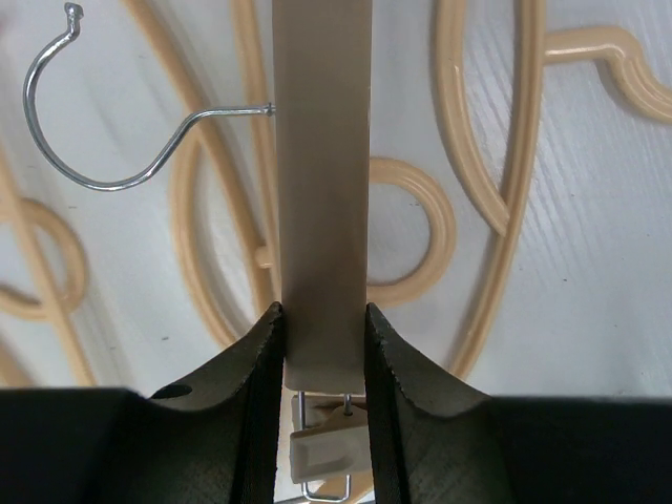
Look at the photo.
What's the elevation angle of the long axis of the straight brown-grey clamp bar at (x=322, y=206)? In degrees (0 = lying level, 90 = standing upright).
2°
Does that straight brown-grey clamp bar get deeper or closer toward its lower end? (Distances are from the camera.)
deeper
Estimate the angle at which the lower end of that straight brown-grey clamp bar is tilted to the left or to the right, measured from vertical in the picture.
2° right
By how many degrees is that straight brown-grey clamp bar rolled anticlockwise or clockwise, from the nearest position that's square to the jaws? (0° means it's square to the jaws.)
2° anticlockwise
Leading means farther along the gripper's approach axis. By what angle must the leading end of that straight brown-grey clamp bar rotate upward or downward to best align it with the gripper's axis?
turn it 56° down
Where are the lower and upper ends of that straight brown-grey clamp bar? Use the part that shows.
(x=327, y=393) and (x=316, y=0)
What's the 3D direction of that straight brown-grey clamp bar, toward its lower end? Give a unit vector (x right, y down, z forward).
[0.02, 0.96, 0.27]
